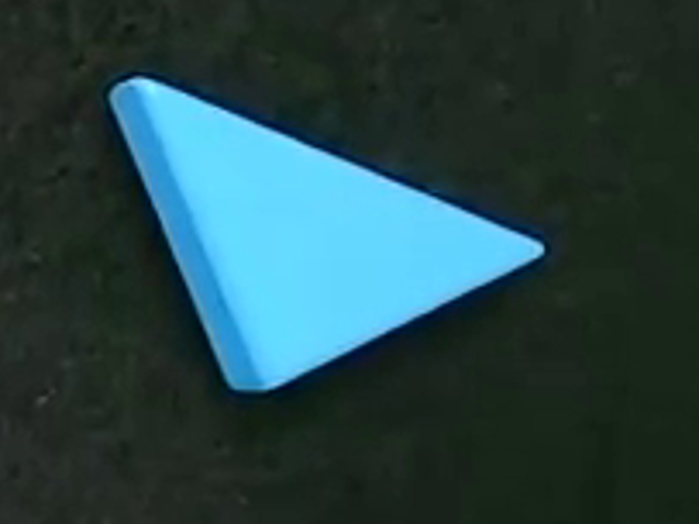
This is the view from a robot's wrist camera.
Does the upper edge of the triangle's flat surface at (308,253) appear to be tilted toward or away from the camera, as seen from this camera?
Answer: Away.
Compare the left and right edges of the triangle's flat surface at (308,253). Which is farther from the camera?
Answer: Right.
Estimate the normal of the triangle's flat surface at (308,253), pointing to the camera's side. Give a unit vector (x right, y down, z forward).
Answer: [0.51, -0.14, -0.85]
